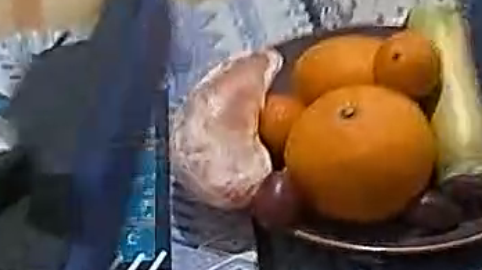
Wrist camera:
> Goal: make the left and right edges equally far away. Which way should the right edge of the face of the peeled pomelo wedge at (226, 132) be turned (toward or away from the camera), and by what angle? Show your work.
Normal (right, down, forward): x=0.07, y=-0.64, z=-0.76
Result: turn it toward the camera by 5 deg
